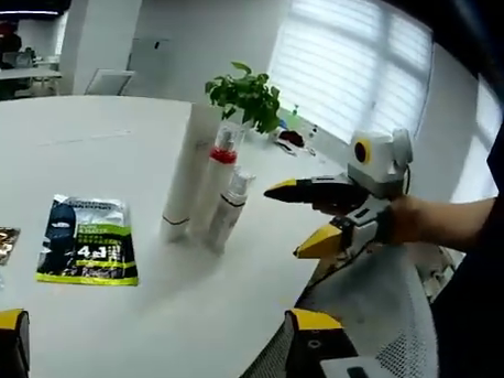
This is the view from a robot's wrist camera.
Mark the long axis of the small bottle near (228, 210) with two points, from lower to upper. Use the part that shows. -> (210, 249) and (245, 171)
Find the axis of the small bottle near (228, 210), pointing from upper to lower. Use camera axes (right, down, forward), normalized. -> (-0.40, 0.84, 0.36)
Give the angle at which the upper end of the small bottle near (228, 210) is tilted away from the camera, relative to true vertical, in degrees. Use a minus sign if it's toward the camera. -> 1
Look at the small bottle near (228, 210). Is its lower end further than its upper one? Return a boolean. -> True
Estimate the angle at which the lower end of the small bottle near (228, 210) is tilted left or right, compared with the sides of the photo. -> Left by 24 deg.
